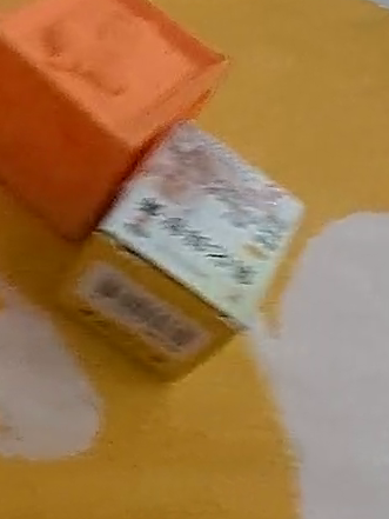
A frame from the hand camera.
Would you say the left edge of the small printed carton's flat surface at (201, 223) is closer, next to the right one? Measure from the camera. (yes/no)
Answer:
Yes.
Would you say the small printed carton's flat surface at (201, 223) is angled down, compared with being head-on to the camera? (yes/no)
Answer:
No.
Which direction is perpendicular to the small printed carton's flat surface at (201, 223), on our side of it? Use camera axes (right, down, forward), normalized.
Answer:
x=0.44, y=-0.45, z=-0.78
